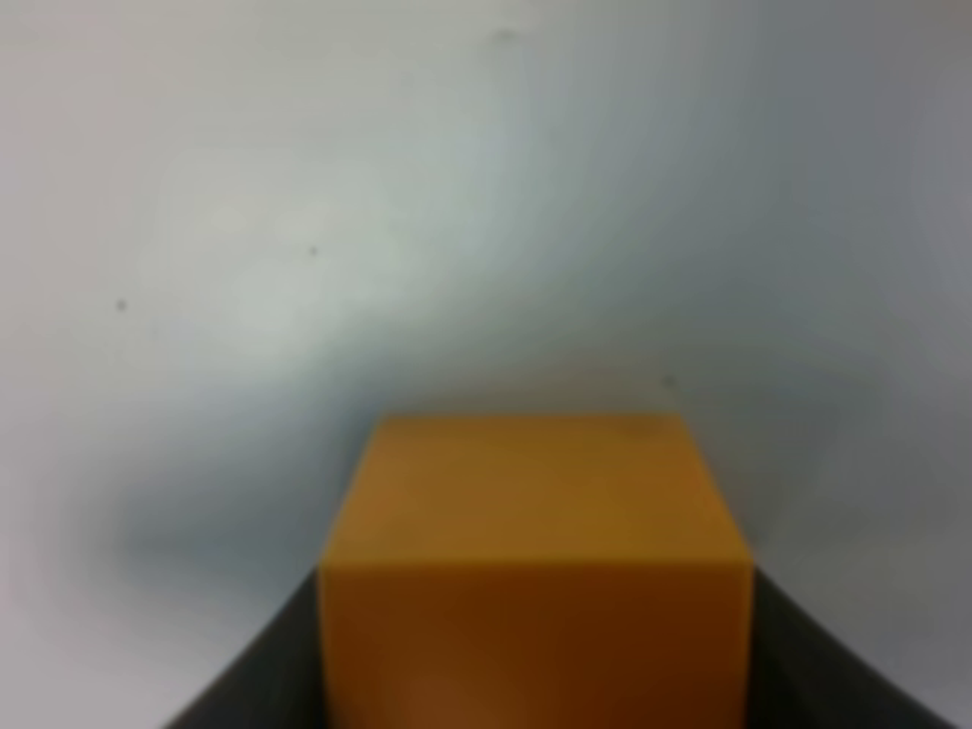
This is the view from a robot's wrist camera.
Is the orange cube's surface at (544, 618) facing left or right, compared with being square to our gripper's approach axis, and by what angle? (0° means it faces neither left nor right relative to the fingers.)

1° left.

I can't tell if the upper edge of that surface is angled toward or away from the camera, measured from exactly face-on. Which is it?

Toward.

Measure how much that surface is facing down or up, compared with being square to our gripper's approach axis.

11° up.

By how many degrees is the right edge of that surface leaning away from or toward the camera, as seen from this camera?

4° away.

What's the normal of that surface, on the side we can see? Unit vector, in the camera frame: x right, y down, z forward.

[0.01, 0.21, -0.98]

